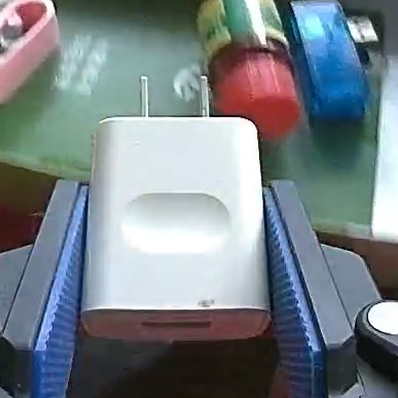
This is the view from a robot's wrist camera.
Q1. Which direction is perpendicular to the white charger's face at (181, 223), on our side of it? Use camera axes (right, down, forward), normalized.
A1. x=0.07, y=-0.43, z=-0.90

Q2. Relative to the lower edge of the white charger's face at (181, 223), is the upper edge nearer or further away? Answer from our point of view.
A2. further away

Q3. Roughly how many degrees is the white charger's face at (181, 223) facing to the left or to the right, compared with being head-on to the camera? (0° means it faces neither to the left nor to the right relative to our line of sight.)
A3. 3° right

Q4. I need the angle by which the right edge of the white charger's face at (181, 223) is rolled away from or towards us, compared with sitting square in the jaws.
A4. 2° away

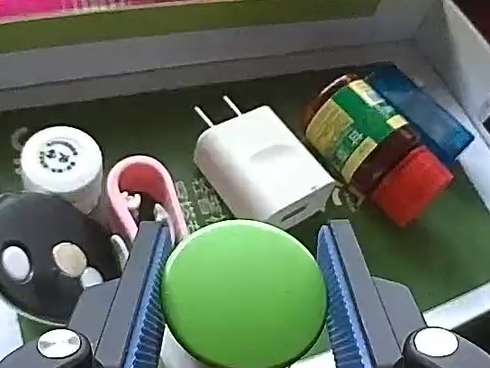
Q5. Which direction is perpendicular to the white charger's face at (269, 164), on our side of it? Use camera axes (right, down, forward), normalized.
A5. x=0.21, y=-0.55, z=-0.81

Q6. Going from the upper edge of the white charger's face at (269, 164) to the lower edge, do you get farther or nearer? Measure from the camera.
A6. nearer

